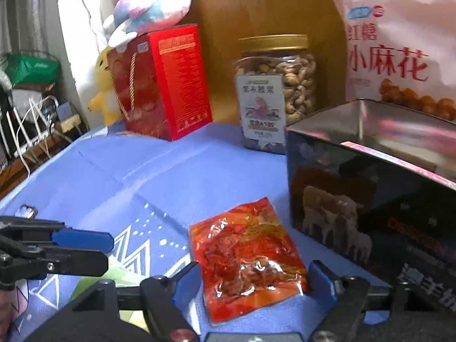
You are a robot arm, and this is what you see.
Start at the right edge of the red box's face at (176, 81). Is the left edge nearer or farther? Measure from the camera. nearer
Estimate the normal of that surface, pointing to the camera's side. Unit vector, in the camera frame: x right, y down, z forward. (0.71, 0.26, -0.65)
